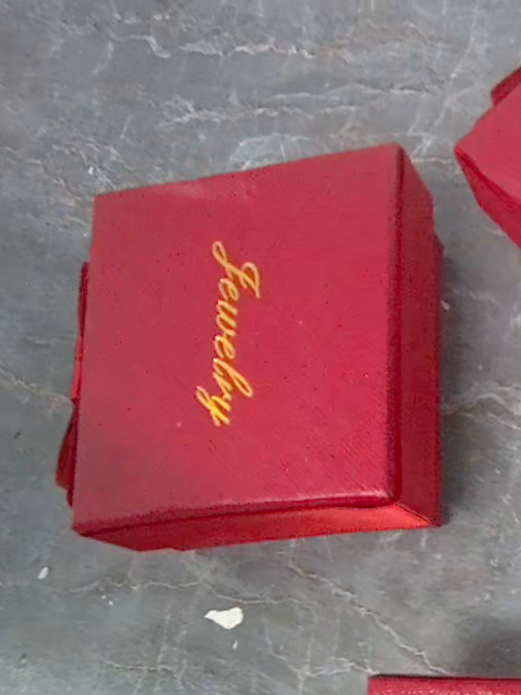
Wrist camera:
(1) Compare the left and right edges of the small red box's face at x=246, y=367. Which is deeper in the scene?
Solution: Left
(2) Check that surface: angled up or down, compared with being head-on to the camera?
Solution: Up
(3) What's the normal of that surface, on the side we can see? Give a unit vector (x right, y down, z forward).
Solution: [-0.56, -0.42, -0.71]
